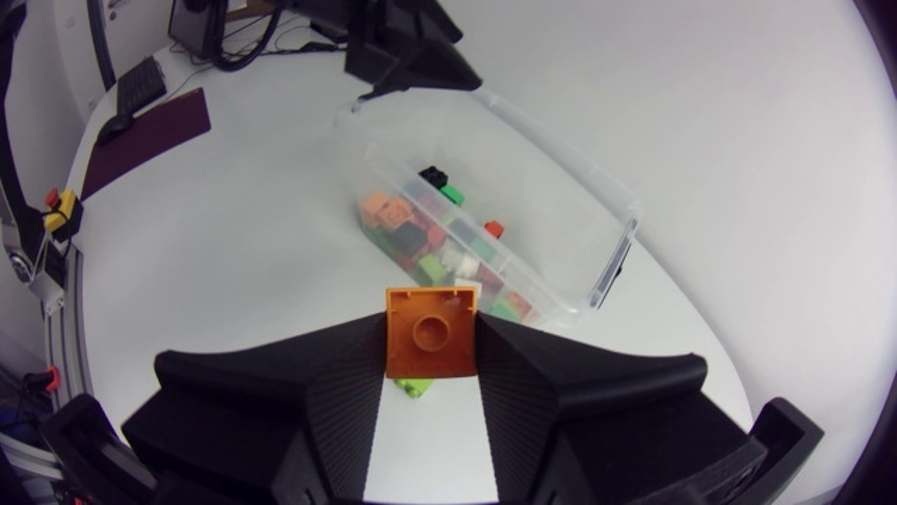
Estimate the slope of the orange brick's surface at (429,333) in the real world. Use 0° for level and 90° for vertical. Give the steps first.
Normal (right, down, forward): [0.06, -0.16, -0.98]
Up: [0.21, -0.56, -0.80]
Result: 26°
